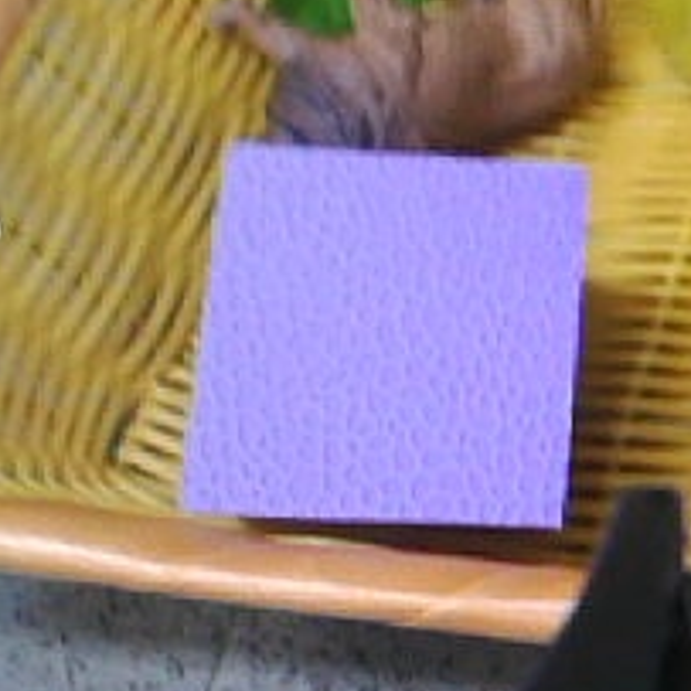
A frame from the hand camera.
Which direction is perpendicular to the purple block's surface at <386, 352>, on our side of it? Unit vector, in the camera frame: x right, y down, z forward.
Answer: x=-0.09, y=-0.14, z=-0.99
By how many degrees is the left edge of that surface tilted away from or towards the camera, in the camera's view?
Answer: away by 4°
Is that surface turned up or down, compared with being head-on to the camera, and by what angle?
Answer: up by 8°
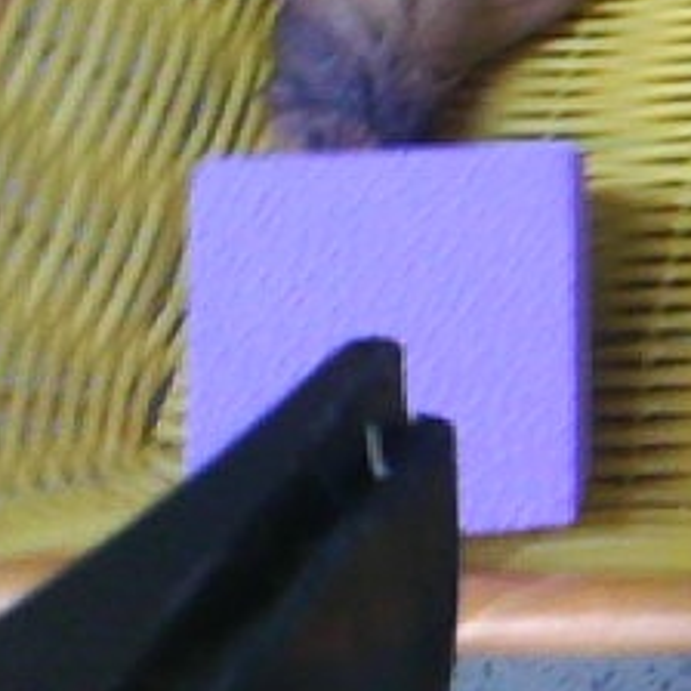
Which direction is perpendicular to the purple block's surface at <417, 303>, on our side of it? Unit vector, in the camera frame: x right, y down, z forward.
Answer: x=-0.18, y=0.05, z=-0.98
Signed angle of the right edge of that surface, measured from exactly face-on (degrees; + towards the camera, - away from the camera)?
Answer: 8
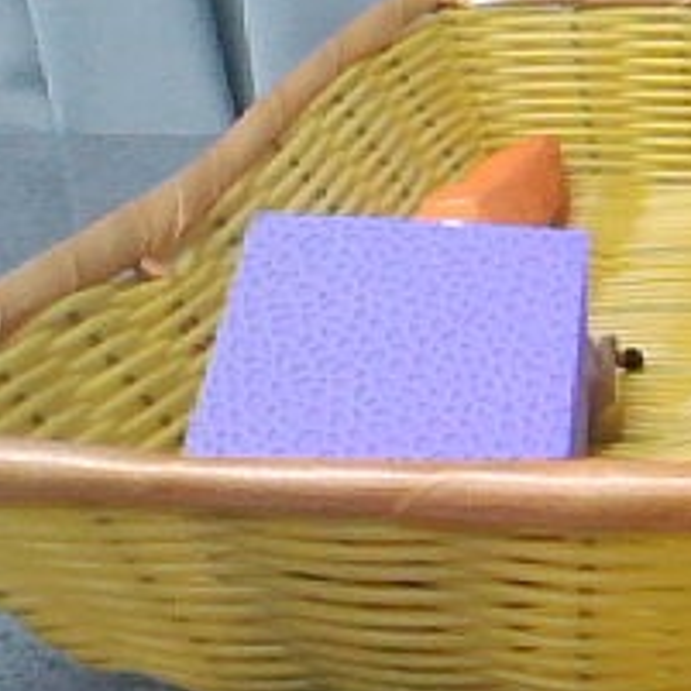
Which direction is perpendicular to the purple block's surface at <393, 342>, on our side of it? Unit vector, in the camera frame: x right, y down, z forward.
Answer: x=-0.09, y=-0.72, z=-0.69
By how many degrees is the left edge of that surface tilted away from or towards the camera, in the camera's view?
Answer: away by 6°
